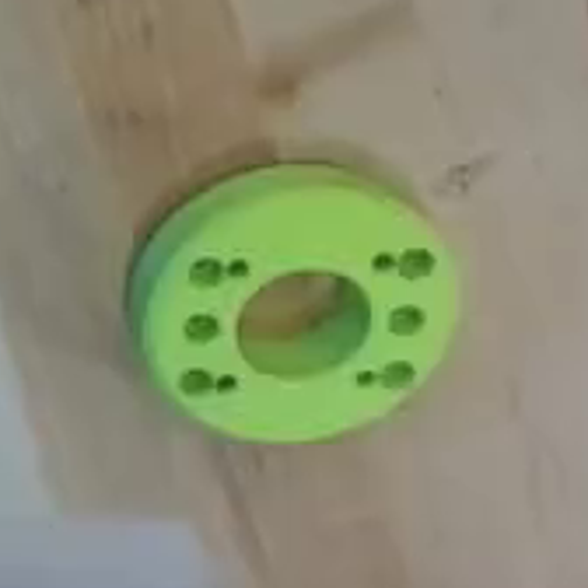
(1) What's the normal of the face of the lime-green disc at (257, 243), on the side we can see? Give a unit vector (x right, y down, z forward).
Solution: [0.38, 0.51, -0.78]
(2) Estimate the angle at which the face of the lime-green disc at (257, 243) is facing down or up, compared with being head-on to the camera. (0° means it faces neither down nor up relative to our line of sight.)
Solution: Down by 31°.
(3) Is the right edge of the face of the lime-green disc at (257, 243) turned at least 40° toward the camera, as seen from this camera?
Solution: No.
